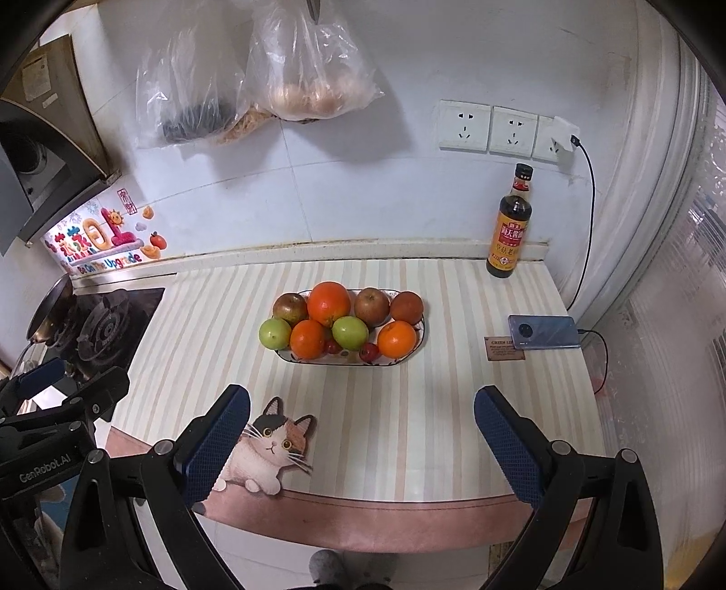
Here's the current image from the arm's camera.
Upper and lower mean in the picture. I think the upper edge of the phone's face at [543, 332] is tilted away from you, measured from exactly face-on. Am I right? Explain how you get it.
Normal (right, down, forward): x=-0.08, y=-0.65, z=-0.76
Result: yes
